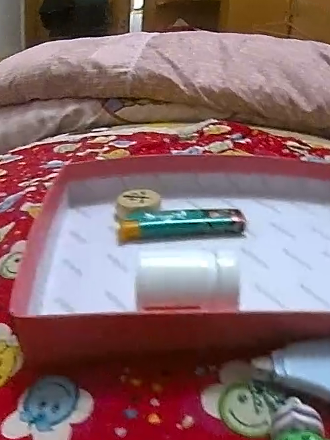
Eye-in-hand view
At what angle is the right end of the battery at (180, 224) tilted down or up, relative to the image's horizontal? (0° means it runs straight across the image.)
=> Up by 3 degrees.
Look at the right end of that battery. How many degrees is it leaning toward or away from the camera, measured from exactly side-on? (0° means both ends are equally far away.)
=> Away from the camera by 6 degrees.
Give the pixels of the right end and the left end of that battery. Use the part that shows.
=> (245, 223) and (116, 229)
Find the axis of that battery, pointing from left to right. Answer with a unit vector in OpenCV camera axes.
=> [1.00, -0.05, 0.06]
